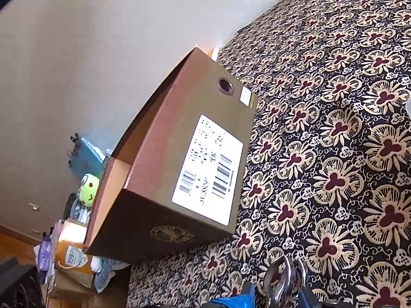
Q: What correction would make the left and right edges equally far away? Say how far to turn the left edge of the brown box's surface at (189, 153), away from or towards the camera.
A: Turn it 33° away from the camera.
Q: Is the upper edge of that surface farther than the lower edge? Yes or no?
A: Yes.
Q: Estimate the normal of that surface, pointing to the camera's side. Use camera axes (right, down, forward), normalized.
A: [0.55, -0.37, -0.75]
